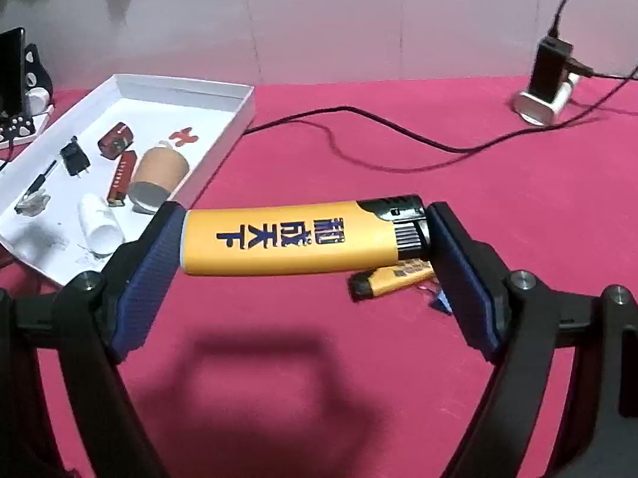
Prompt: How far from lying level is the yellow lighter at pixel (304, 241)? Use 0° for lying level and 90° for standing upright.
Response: 4°

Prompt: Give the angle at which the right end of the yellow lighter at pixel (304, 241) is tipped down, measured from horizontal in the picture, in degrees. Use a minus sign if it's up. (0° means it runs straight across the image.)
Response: -4

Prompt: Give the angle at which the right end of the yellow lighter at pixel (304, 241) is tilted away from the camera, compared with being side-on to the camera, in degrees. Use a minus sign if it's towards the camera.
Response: 0

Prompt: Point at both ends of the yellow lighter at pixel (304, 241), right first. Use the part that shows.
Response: (427, 227) and (180, 245)

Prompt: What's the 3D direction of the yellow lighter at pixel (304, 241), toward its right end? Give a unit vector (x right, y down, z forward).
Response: (1.00, -0.08, 0.04)

